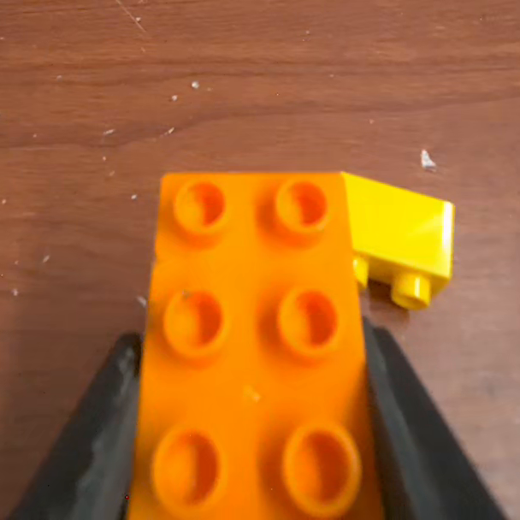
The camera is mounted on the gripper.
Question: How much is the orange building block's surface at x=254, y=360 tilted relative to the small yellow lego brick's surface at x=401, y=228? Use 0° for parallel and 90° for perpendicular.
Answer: 18°.

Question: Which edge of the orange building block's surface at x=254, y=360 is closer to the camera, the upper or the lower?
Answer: Lower.

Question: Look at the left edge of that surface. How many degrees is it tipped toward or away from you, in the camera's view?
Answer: Away by 4°.

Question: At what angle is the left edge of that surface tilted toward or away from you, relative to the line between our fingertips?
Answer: Away by 4°.

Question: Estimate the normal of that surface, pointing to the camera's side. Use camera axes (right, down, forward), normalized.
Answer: [-0.06, -0.34, -0.94]

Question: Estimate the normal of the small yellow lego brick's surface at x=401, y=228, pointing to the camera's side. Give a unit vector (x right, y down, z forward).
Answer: [0.22, -0.22, -0.95]

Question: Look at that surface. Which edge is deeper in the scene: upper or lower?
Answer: Upper.

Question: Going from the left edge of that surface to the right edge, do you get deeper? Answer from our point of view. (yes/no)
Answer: Yes.

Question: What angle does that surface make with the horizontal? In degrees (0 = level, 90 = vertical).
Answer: 10°.

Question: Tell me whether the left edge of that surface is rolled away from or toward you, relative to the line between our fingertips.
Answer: Toward.

